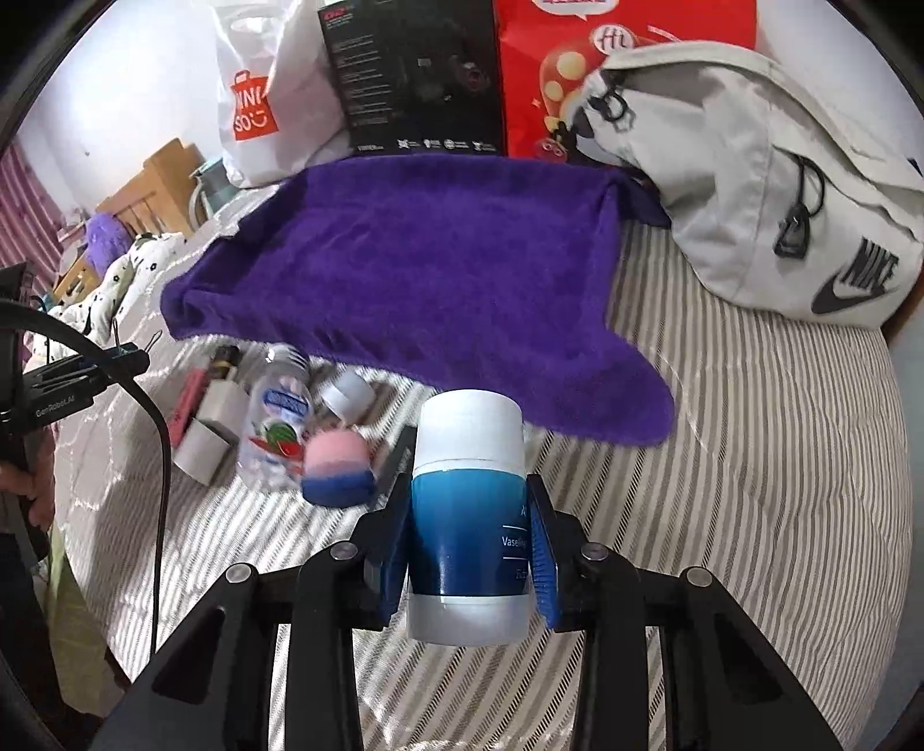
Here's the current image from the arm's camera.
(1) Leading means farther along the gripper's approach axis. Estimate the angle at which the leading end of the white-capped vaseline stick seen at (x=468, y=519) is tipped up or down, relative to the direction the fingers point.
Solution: Up by 48°.
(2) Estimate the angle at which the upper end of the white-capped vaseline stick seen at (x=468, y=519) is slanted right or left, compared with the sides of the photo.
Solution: 0°.
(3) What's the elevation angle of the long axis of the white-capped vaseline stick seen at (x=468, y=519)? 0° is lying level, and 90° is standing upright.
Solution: 2°.
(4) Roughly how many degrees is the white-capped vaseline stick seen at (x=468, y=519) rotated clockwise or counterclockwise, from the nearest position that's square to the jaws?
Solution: Counterclockwise by 1°.
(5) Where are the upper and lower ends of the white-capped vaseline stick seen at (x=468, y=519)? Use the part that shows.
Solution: (x=467, y=390) and (x=469, y=645)
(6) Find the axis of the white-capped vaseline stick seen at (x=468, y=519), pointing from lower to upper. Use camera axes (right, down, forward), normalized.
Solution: x=0.00, y=-0.87, z=0.50
